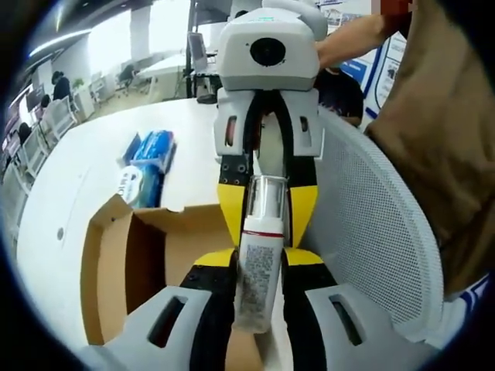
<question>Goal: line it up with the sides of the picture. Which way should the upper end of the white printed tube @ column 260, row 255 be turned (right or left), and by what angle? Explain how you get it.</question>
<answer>Ends: upper column 267, row 176; lower column 250, row 332
Result: Turn it left by 6 degrees.</answer>
